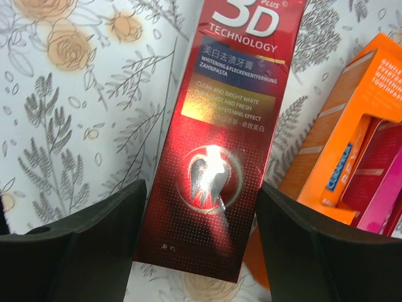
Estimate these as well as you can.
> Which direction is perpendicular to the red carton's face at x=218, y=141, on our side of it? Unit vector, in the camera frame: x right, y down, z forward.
(0.08, -0.09, -0.99)
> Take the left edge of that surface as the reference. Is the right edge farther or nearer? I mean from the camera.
farther
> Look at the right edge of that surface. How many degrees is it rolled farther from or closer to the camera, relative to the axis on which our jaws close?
farther by 5 degrees
